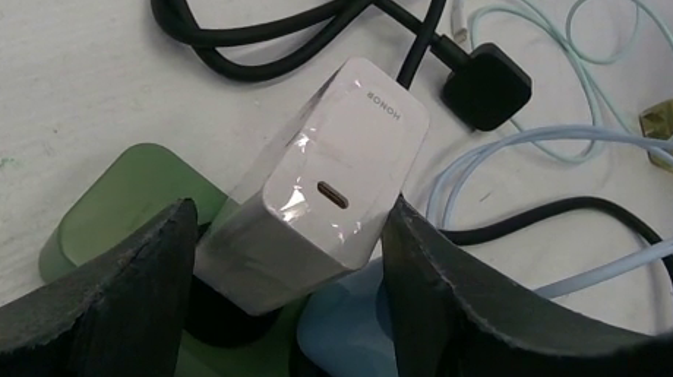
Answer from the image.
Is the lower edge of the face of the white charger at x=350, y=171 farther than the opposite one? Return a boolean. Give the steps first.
Normal (right, down, forward): x=0.47, y=-0.36, z=-0.81
Result: false
